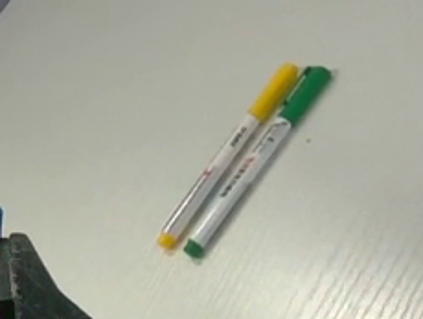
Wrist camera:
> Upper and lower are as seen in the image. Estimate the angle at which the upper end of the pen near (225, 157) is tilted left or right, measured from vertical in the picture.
right by 36°
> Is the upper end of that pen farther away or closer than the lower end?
farther away
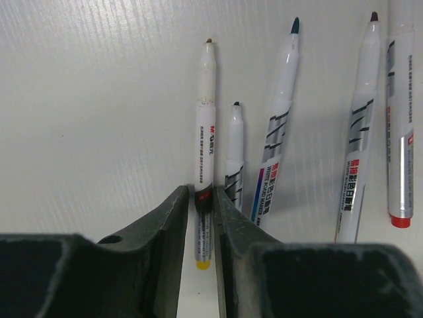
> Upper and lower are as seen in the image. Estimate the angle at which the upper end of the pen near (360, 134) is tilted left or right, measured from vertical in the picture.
right by 7°
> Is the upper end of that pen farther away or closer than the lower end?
closer
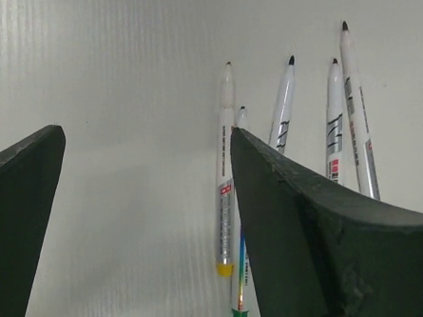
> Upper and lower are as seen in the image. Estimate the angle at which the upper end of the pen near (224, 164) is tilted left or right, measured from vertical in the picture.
right by 2°
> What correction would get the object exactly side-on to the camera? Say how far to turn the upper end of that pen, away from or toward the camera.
turn it away from the camera by 5°
